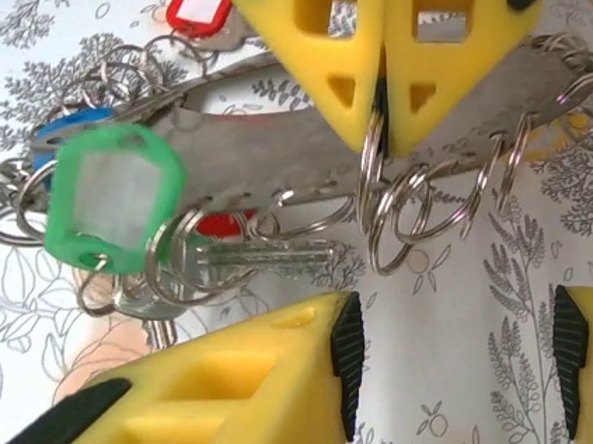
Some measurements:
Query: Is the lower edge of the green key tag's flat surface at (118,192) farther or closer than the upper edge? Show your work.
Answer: Normal (right, down, forward): x=-0.03, y=0.69, z=-0.72
Result: farther
